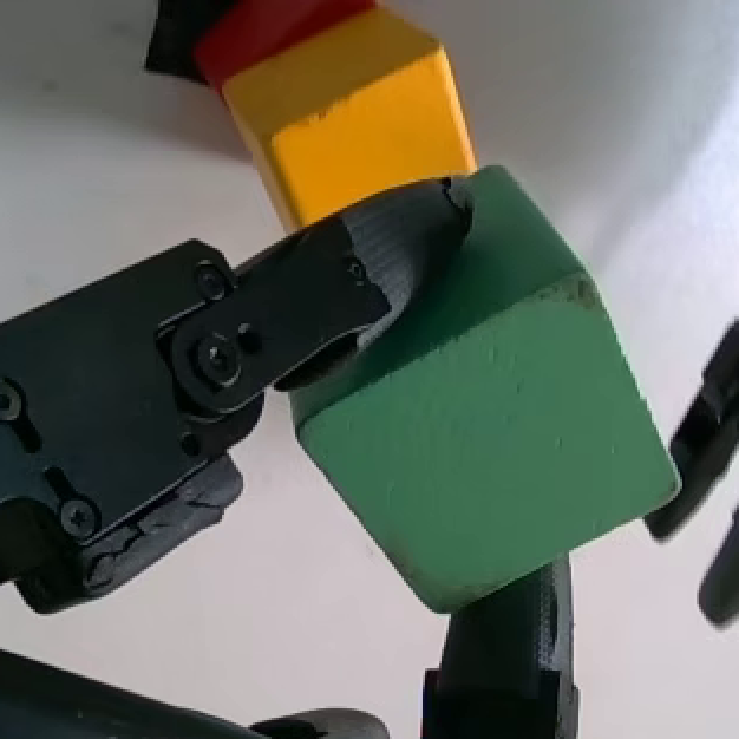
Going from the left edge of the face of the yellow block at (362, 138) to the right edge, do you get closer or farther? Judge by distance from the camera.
Farther
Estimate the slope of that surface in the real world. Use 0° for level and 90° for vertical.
1°
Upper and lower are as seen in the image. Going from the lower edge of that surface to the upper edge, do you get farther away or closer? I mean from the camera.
Closer
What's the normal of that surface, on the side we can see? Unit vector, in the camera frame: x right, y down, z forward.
[0.26, 0.46, -0.85]
